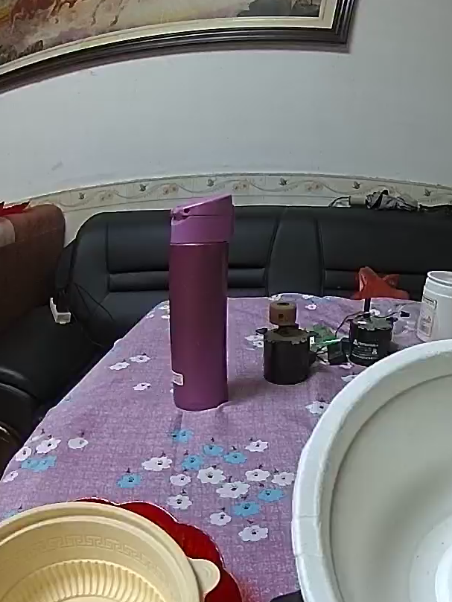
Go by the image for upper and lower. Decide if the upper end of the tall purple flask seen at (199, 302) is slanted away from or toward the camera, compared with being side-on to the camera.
toward
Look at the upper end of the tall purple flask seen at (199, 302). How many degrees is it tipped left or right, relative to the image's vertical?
0°
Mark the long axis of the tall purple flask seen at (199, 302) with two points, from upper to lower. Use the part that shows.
(204, 194) and (202, 410)
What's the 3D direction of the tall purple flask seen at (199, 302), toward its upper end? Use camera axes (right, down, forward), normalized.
[0.00, -0.99, -0.16]
